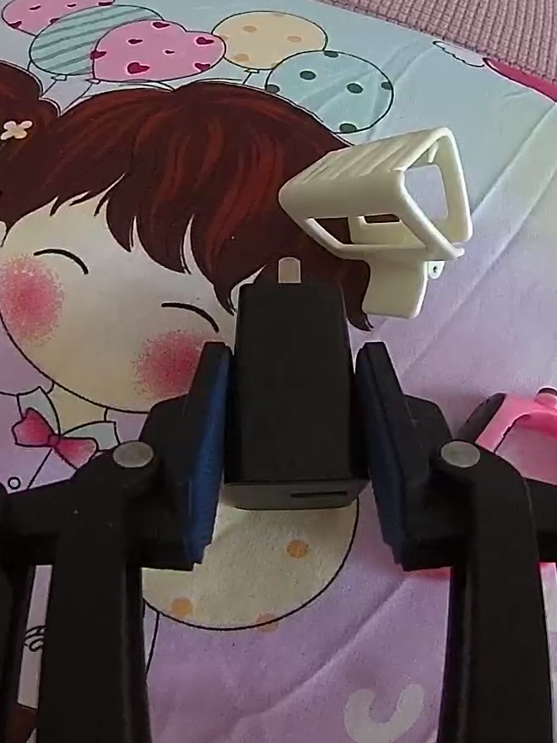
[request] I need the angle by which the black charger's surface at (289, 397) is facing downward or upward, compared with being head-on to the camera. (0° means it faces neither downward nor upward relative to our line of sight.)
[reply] Up by 23 degrees.
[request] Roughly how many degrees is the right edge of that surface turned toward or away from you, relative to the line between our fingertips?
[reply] Away by 1 degree.
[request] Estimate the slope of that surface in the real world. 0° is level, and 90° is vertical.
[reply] 7 degrees.
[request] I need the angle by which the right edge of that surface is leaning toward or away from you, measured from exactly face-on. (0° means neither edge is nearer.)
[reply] Away by 3 degrees.
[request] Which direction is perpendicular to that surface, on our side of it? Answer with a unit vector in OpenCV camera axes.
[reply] [0.02, -0.44, -0.90]
